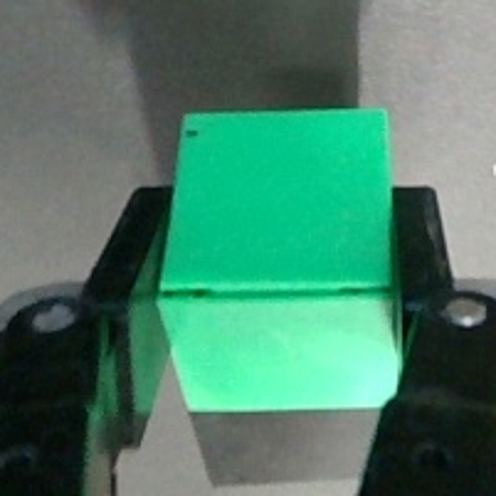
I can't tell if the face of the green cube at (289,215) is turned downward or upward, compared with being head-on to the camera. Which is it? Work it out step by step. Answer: Normal (right, down, forward): [-0.08, -0.54, -0.84]
Result: up
